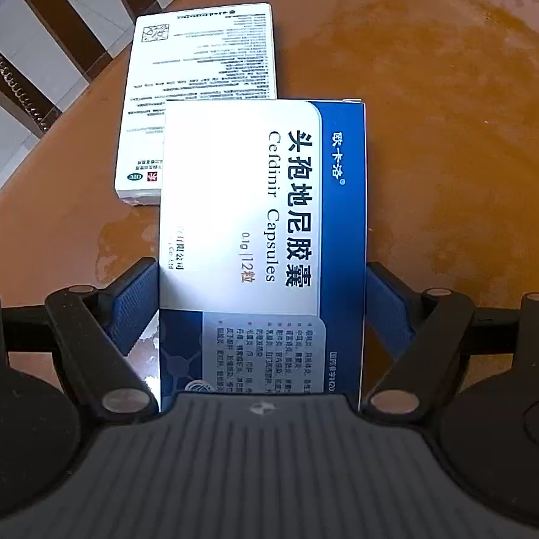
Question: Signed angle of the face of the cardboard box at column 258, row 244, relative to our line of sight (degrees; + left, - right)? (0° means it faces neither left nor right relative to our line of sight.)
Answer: 5

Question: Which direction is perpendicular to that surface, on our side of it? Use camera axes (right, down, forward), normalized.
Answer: x=-0.07, y=0.04, z=-1.00

